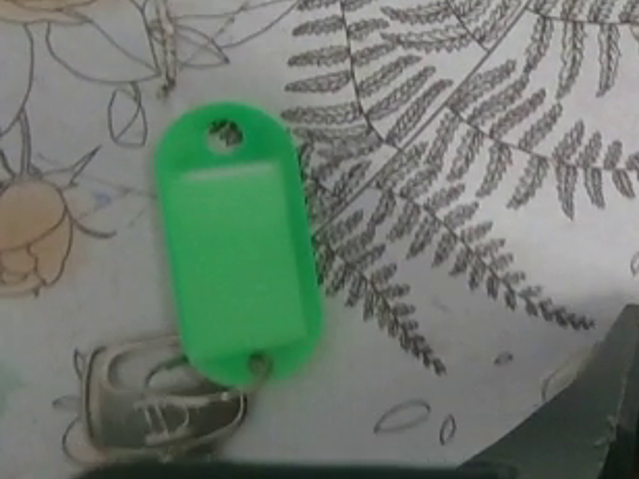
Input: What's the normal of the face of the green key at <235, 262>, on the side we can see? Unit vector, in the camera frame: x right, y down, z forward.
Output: x=-0.15, y=-0.11, z=-0.98
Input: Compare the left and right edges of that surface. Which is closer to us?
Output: the right edge
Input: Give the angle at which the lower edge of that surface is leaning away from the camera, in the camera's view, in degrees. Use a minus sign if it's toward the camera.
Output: -5
